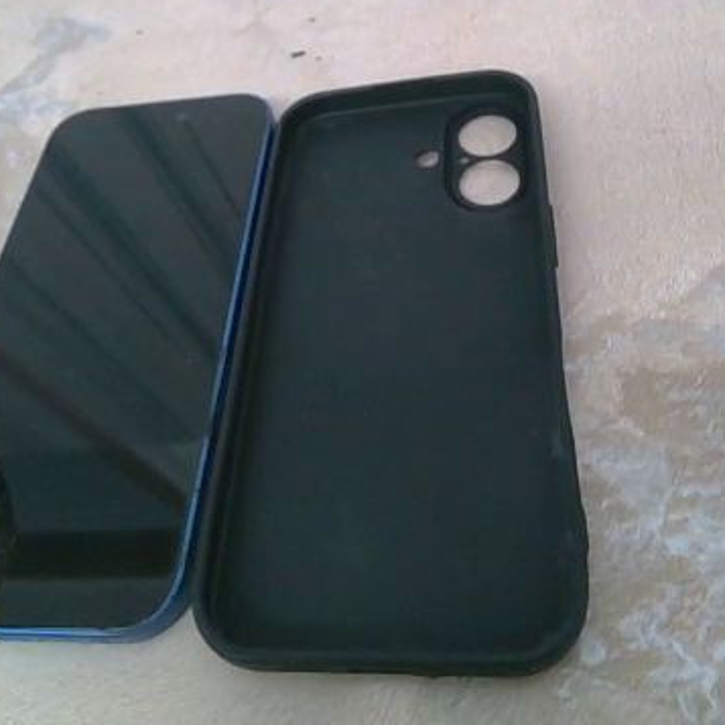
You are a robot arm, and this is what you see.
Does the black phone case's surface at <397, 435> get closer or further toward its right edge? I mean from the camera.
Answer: closer
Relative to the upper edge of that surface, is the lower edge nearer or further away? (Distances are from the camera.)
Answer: nearer
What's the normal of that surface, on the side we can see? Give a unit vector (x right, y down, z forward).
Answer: [-0.18, -0.45, -0.87]
